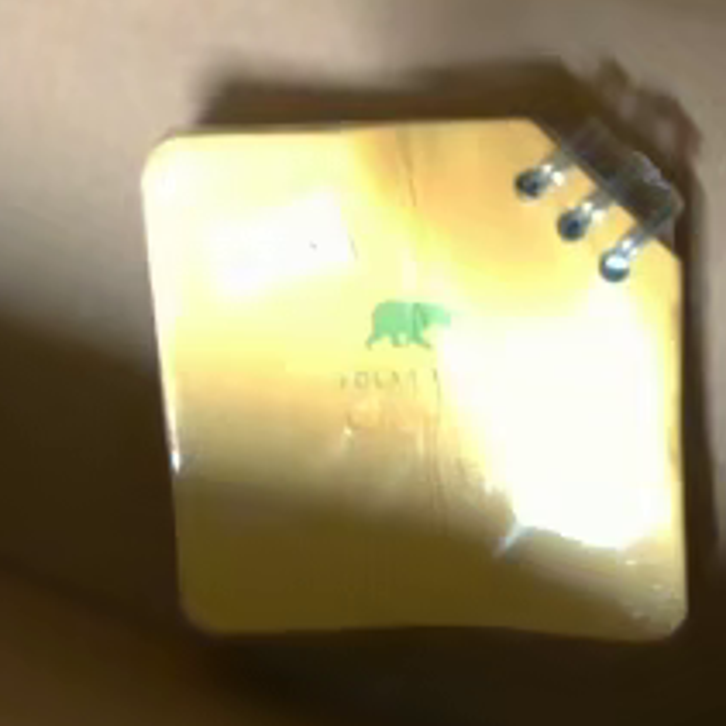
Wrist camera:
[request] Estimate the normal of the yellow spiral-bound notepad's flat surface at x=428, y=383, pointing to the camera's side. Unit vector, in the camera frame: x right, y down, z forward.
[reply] [-0.20, 0.22, -0.95]
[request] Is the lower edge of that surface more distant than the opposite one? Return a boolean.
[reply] True
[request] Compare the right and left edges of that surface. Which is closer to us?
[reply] Right
